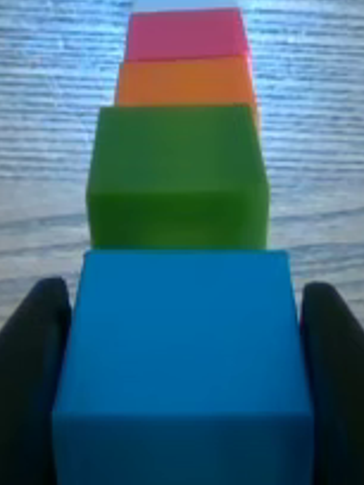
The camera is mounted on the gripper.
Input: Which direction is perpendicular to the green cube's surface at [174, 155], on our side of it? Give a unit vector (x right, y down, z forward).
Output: (-0.06, -0.75, -0.65)
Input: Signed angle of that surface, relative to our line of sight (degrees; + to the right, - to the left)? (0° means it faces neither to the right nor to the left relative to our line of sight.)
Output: -6
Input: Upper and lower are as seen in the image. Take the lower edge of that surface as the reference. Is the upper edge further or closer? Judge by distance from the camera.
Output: further
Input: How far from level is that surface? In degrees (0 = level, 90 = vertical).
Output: 86 deg
